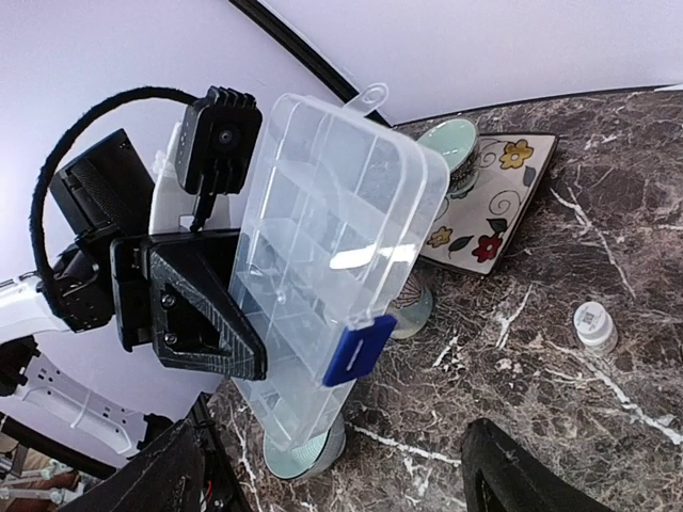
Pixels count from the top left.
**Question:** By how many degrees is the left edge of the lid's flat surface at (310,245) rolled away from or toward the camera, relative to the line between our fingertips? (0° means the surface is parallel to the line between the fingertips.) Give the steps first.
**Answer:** Normal (right, down, forward): [-0.71, 0.09, -0.69]
Line between the fingertips: [1.00, -0.01, 0.02]
Result: away by 47°

